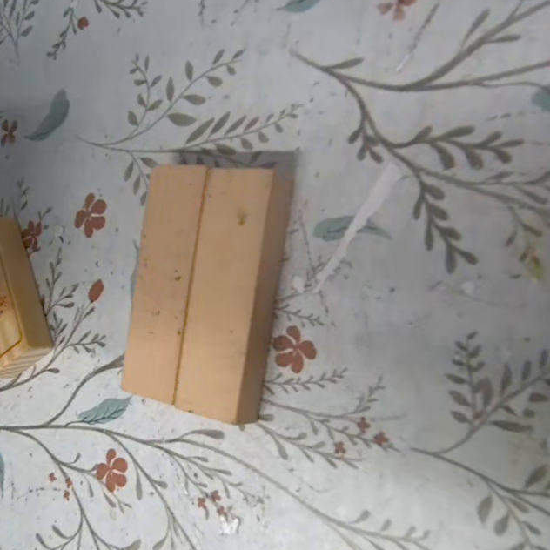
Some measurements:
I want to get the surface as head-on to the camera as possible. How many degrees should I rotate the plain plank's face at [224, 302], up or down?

Turn it 7° down

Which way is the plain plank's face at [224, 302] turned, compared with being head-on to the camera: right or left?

Left

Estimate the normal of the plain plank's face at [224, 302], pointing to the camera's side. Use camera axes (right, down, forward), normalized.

x=-0.45, y=-0.14, z=-0.88

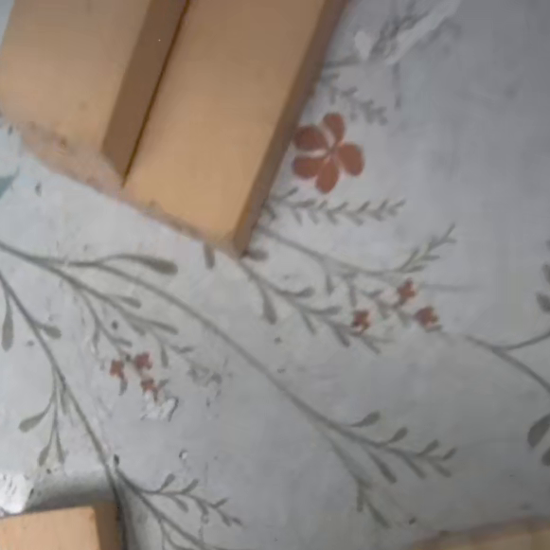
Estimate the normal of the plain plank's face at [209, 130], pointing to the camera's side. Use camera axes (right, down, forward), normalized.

x=-0.08, y=-0.21, z=-0.97

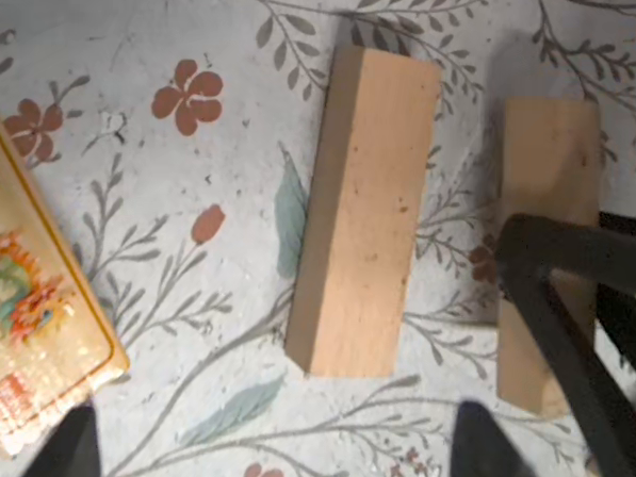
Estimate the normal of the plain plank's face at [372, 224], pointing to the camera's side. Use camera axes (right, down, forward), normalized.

x=0.47, y=0.24, z=-0.85

